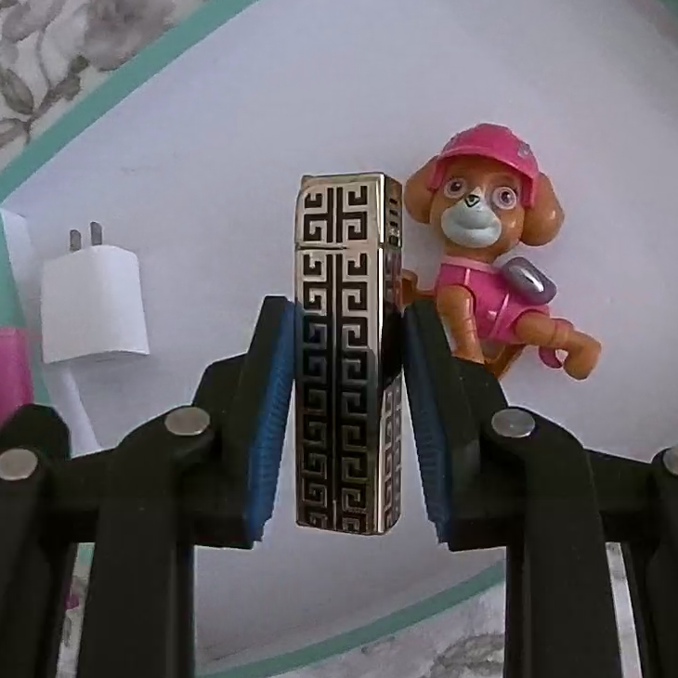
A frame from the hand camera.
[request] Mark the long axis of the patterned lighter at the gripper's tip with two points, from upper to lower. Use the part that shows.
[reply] column 351, row 172 and column 344, row 535
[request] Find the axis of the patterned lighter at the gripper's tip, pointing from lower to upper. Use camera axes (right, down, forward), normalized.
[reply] [0.02, -1.00, -0.08]
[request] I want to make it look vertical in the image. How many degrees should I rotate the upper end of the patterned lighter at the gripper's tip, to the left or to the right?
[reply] turn it 1 degree to the left
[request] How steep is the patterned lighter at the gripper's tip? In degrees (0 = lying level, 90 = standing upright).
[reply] 8 degrees
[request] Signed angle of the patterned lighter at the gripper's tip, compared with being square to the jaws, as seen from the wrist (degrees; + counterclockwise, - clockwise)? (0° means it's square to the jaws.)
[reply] -1
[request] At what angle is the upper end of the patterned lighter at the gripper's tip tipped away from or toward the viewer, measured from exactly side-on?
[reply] 7 degrees toward the viewer
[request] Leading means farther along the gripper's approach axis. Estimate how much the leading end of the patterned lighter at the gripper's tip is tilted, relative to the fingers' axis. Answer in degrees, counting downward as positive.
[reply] -62
